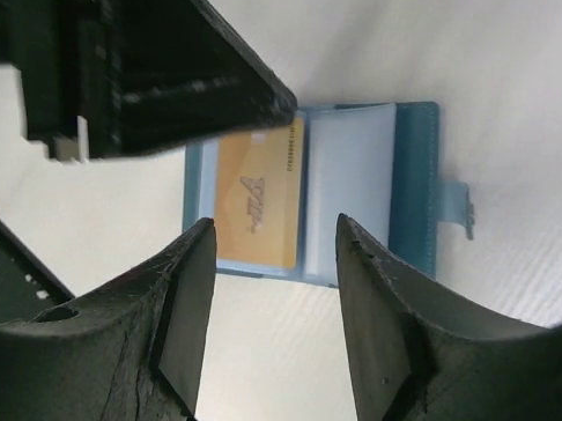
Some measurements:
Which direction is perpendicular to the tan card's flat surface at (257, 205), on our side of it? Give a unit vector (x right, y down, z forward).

x=-0.38, y=0.01, z=-0.92

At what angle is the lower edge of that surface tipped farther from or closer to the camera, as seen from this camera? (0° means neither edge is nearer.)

0°

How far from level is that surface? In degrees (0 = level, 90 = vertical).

3°

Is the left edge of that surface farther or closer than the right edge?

Farther

